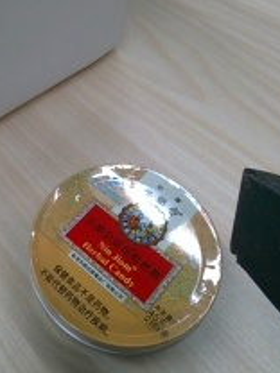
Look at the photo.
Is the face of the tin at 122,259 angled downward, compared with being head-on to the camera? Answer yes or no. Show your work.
Normal (right, down, forward): x=0.15, y=-0.50, z=-0.85
Result: No.

